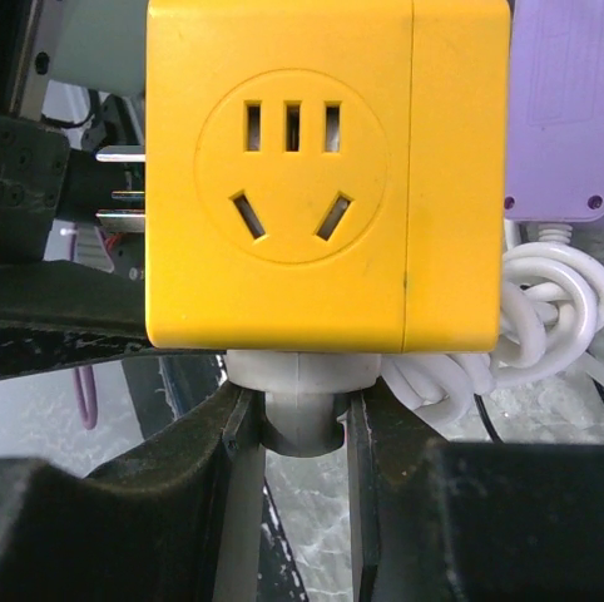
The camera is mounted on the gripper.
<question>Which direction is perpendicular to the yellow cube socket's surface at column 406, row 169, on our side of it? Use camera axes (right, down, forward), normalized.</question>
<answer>x=-0.09, y=0.07, z=-0.99</answer>
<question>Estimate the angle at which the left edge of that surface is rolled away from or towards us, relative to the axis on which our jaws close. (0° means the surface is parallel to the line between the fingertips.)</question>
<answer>1 deg away</answer>
